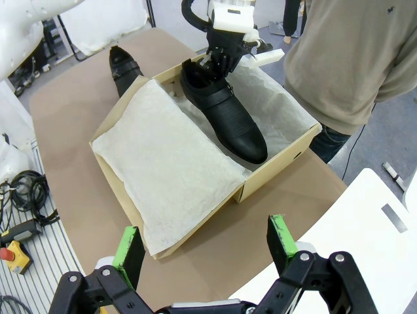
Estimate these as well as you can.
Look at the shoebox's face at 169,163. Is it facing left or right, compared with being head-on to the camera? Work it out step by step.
Normal (right, down, forward): (-0.48, -0.13, -0.87)
Result: left
